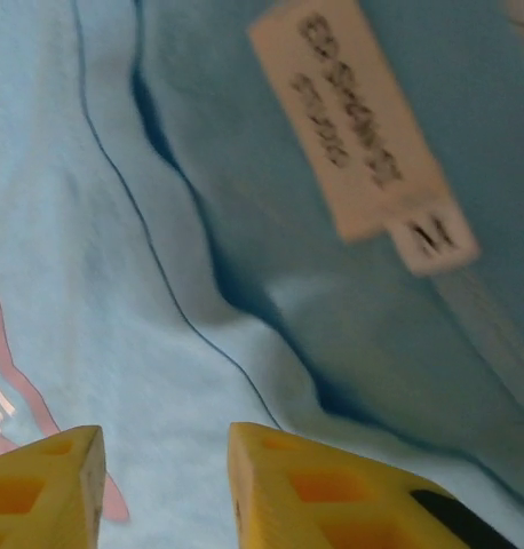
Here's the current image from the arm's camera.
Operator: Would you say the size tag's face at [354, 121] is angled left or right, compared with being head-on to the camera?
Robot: left
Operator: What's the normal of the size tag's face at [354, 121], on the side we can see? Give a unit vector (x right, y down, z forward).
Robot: x=-0.38, y=0.35, z=-0.85
